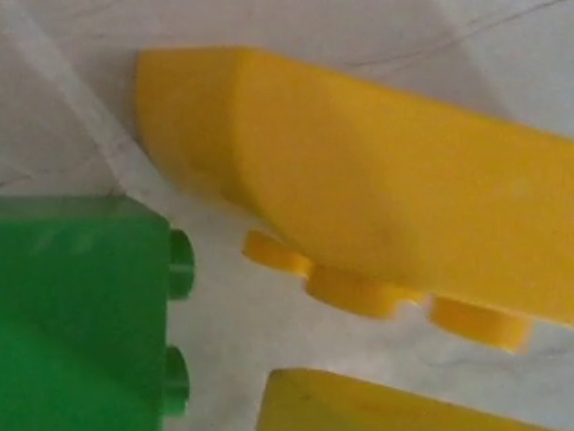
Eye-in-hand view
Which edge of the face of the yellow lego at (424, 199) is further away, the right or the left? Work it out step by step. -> Normal (right, down, forward): (0.45, 0.22, -0.86)
Result: The right edge.
